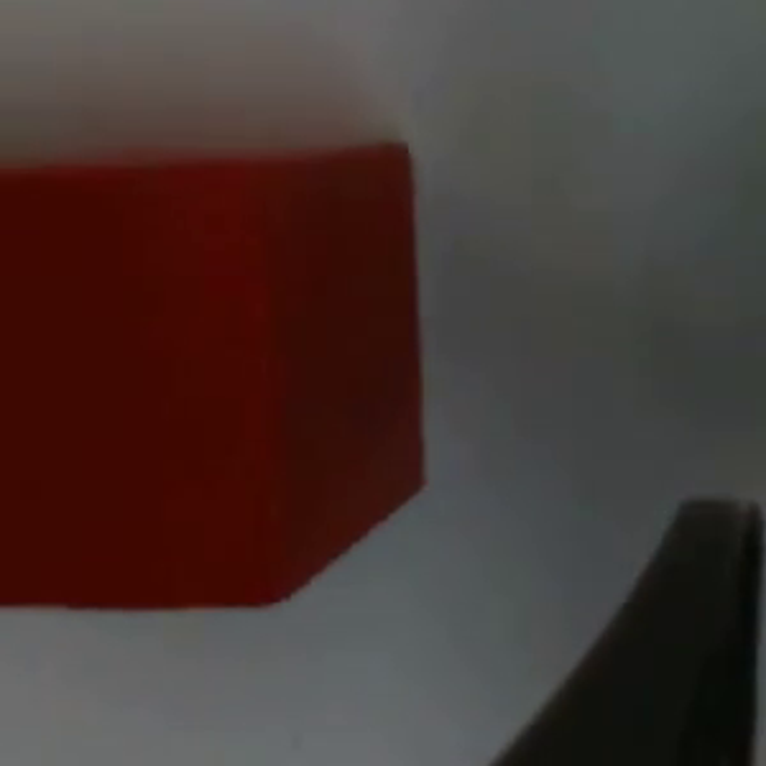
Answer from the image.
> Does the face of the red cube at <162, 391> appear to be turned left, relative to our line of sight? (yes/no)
Yes.
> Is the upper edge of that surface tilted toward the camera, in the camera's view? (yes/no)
Yes.
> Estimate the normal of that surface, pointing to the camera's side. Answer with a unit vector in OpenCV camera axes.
(-0.32, 0.14, -0.94)
